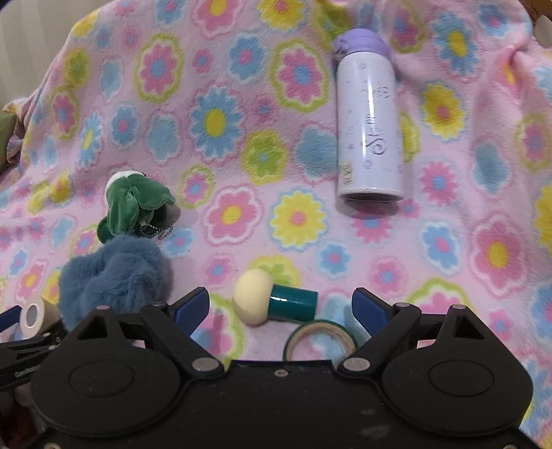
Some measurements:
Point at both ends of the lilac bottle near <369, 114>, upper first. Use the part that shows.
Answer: <357, 28> and <373, 201>
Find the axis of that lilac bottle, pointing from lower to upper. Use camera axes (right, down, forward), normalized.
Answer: (0.03, -1.00, 0.05)
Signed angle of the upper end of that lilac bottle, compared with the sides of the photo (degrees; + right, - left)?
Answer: -5
